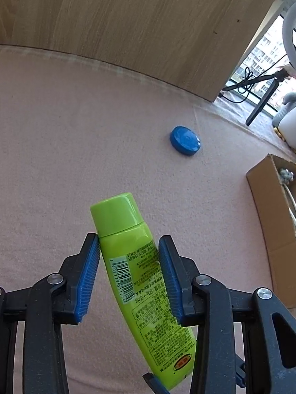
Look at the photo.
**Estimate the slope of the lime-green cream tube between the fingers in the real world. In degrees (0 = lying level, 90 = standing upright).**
16°

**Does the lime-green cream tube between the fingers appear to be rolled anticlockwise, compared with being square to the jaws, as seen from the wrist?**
yes

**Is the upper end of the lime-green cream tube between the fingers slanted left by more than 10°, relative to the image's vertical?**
yes

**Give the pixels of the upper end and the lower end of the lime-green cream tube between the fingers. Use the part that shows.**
(107, 198) and (184, 384)

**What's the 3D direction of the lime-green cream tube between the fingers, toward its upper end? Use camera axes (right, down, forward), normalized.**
x=-0.35, y=-0.94, z=-0.02

